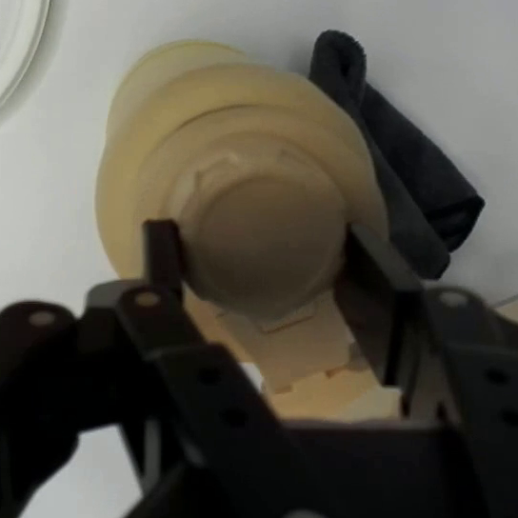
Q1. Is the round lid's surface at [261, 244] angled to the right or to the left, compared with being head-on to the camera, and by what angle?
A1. to the right by 9°

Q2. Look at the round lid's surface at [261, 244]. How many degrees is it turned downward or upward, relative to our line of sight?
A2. downward by 17°

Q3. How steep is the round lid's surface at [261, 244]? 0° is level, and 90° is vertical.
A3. 3°

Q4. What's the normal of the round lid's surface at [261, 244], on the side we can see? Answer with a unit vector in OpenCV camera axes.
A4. x=0.15, y=0.31, z=-0.94

